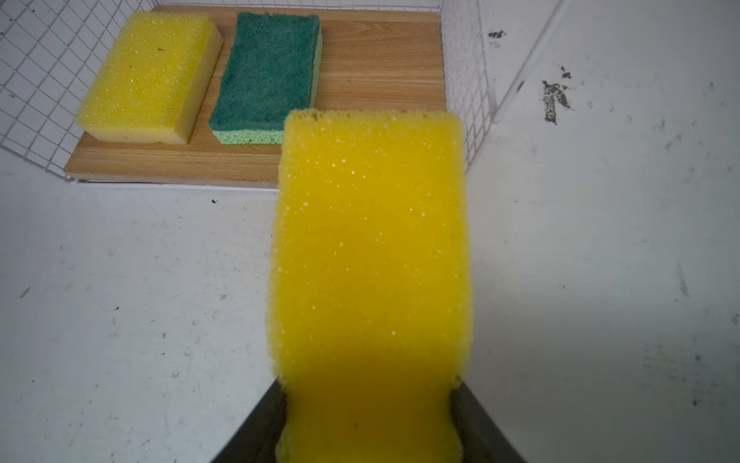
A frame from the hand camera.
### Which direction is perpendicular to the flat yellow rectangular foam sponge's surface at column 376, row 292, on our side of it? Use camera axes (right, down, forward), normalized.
[-0.01, -0.19, -0.98]

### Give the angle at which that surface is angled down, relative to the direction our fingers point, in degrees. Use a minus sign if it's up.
-38

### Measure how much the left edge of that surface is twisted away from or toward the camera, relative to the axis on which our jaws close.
Away by 1 degree.

